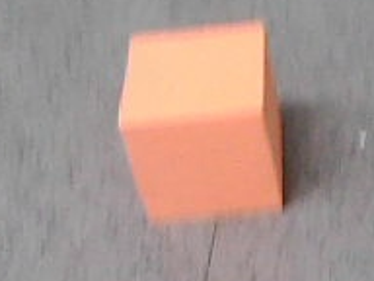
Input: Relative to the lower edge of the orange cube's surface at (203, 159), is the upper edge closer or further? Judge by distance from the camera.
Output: closer
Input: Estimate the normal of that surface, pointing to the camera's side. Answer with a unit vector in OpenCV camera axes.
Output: [-0.04, 0.68, -0.73]
